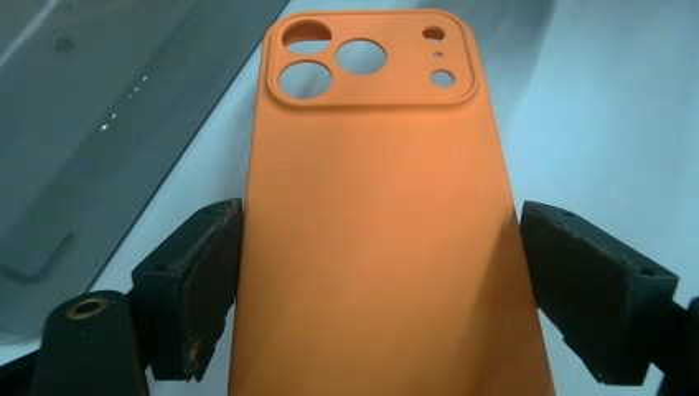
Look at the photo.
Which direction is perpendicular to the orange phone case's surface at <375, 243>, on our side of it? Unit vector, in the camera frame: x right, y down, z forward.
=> [0.01, -0.38, -0.92]
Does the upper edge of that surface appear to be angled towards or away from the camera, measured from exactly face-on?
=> Away
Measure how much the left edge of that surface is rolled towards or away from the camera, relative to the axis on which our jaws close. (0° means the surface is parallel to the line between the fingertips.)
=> 1° towards
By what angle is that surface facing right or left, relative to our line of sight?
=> 5° right
